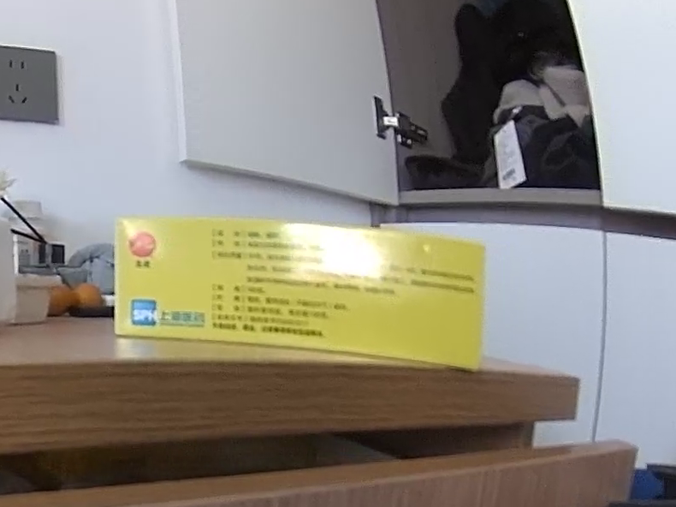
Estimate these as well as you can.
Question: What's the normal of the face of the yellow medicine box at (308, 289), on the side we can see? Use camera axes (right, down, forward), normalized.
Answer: (0.07, -0.09, -0.99)

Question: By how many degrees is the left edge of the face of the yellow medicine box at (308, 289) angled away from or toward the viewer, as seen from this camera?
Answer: 1° toward the viewer

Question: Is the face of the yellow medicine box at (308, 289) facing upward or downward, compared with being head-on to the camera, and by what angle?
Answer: 2° upward

